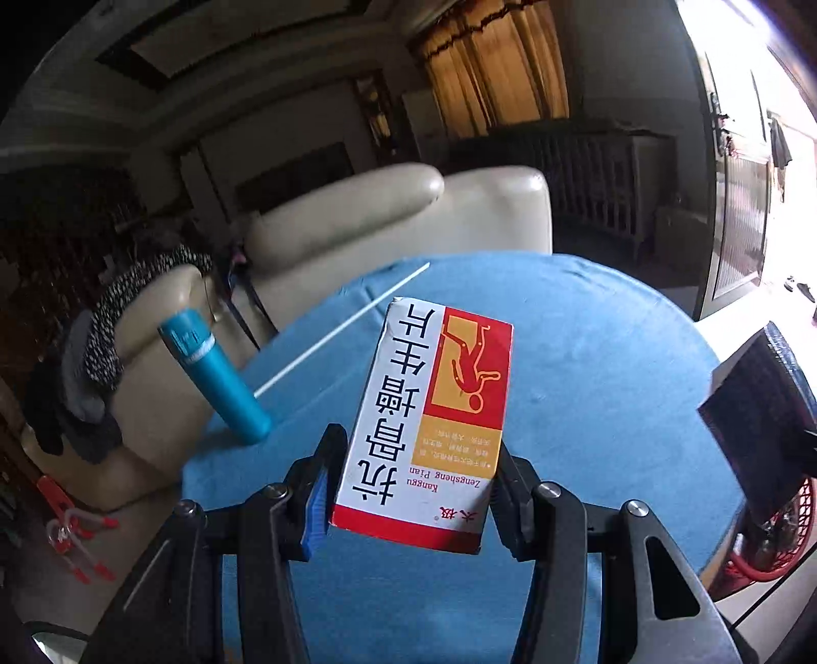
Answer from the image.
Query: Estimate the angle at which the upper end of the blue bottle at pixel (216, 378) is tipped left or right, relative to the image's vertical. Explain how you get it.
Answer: Ends: upper (174, 314); lower (263, 438)
Result: left by 36°
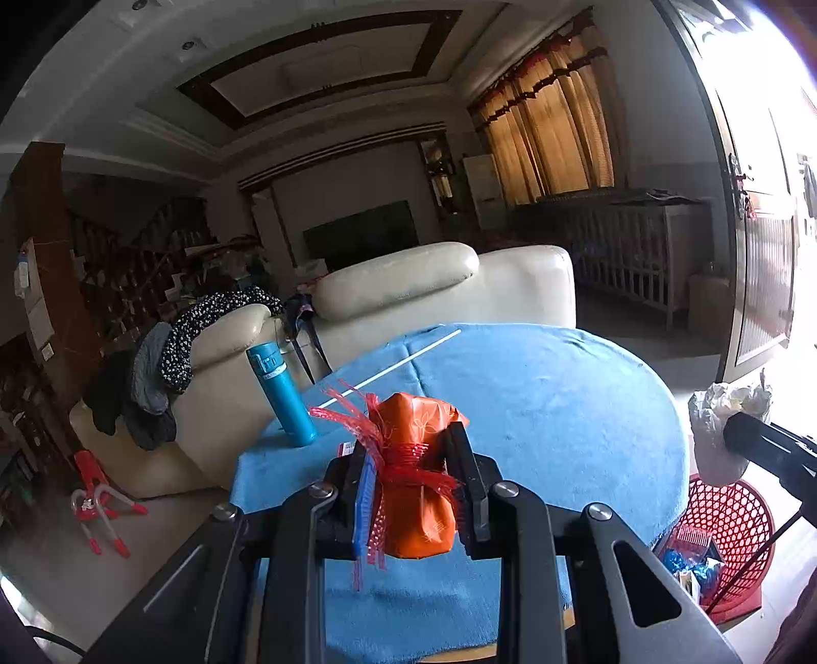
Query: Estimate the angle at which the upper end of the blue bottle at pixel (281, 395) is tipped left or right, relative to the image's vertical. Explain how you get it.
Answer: Ends: upper (258, 344); lower (307, 444)
Result: left by 26°
